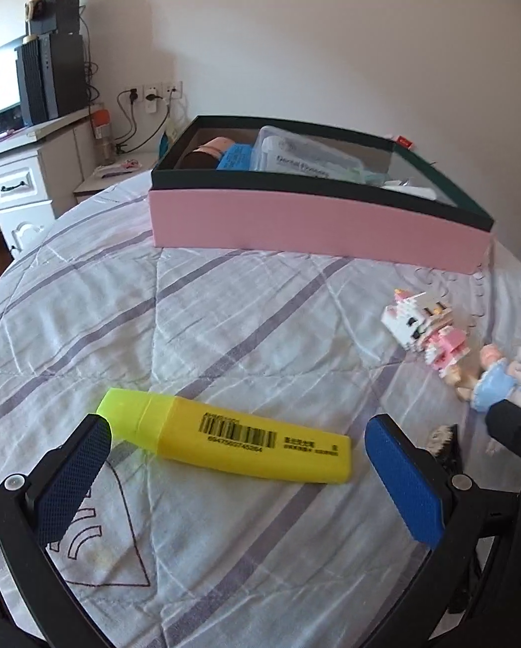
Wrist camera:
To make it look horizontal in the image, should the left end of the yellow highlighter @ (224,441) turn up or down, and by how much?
Turn it down by 13 deg.
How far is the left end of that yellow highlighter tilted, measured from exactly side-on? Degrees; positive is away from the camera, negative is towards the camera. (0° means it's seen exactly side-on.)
0
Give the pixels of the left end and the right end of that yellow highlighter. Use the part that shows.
(98,403) and (353,464)
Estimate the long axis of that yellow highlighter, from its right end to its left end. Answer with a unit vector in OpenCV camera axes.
(-0.97, -0.23, -0.03)
